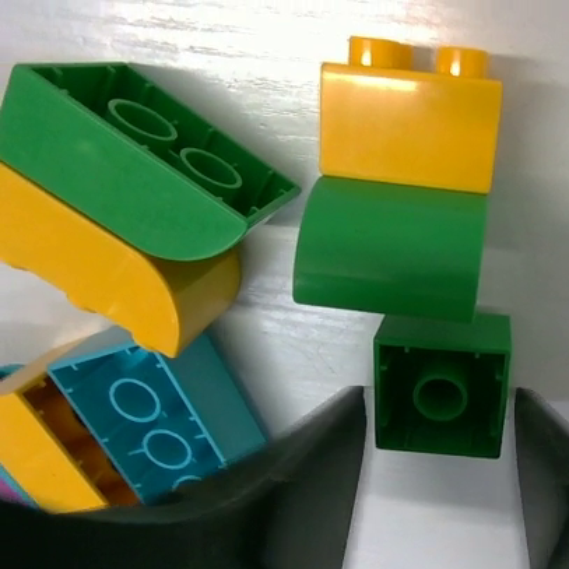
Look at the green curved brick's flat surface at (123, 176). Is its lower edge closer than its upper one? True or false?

False.

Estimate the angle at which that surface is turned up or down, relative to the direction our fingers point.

25° up.

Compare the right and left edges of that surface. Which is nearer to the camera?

Right.

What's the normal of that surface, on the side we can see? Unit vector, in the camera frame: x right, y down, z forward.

(-0.33, 0.35, -0.88)

